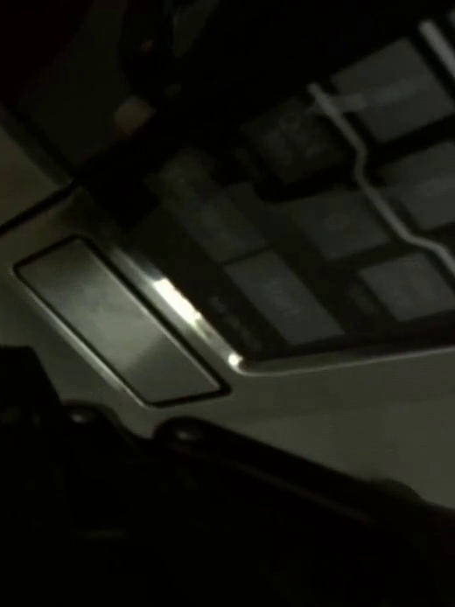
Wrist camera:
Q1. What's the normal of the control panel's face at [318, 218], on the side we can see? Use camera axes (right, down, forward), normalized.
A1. [-0.18, 0.67, -0.72]

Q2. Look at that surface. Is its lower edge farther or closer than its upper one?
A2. farther

